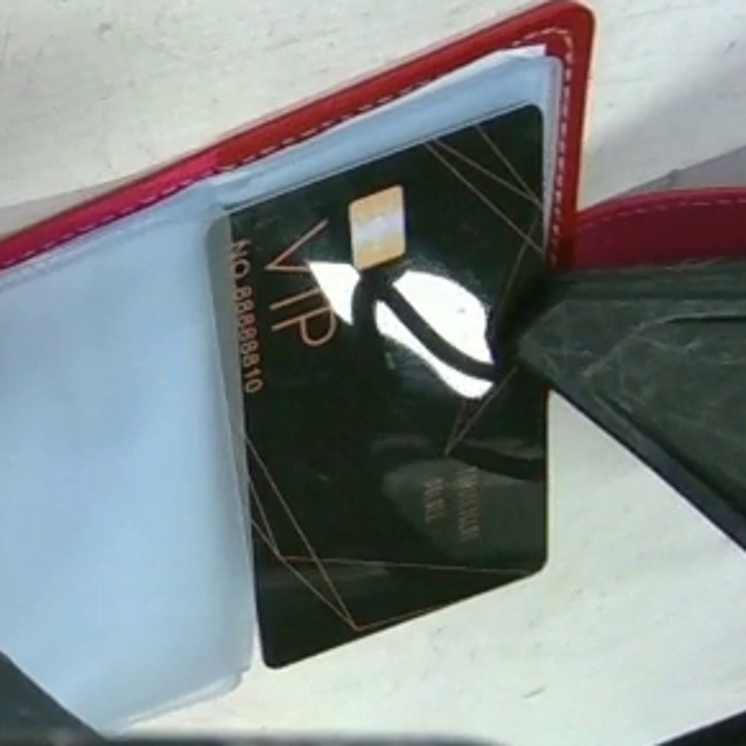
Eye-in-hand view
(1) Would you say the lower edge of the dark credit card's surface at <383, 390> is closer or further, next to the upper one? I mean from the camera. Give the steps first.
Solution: Normal (right, down, forward): [0.59, 0.51, -0.63]
Result: further
